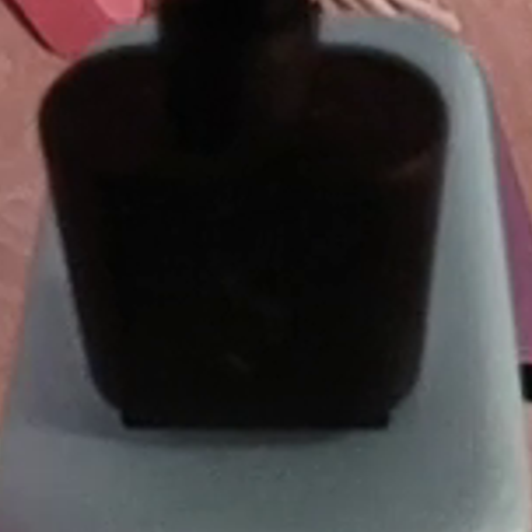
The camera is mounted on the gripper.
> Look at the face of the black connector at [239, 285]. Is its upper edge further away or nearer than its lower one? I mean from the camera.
nearer
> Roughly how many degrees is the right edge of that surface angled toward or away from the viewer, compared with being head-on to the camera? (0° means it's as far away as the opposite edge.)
5° toward
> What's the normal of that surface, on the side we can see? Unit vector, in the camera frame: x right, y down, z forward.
(-0.05, 0.68, -0.73)
